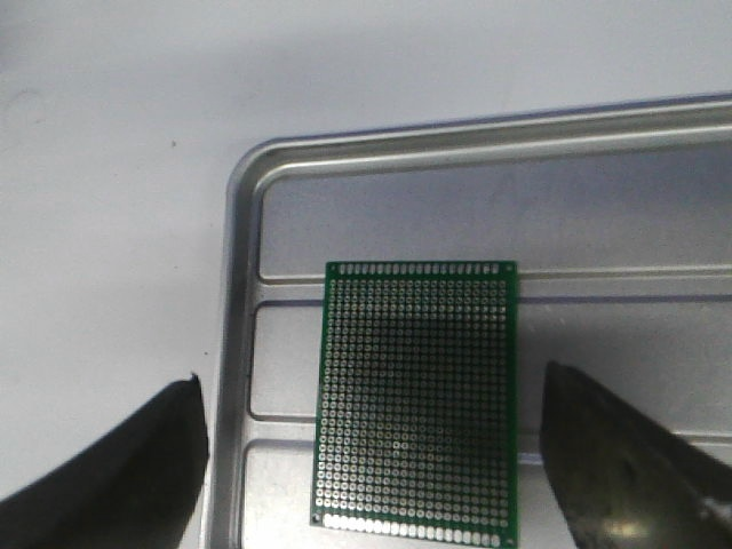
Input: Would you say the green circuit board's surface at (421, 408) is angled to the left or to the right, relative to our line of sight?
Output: To the left.
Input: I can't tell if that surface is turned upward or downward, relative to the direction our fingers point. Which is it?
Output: Upward.
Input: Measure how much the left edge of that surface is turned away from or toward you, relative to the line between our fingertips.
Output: Away from me by 14°.
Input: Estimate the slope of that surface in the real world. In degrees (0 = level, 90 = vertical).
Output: 1°.
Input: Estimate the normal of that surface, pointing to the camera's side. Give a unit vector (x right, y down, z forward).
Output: [-0.26, -0.19, -0.95]
